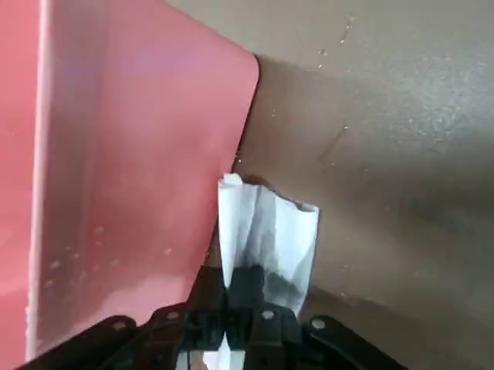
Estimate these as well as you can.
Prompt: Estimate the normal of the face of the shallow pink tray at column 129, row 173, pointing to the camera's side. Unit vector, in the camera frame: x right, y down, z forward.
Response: x=0.80, y=0.41, z=-0.45

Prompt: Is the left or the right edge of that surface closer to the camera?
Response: The left edge

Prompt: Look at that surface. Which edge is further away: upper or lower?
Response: The lower edge

